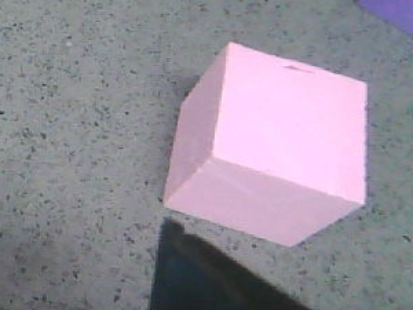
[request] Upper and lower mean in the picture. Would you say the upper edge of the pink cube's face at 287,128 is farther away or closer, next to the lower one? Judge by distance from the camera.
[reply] farther away
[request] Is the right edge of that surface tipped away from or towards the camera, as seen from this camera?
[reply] away
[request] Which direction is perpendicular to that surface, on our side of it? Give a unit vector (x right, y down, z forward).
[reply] (0.37, -0.42, -0.83)
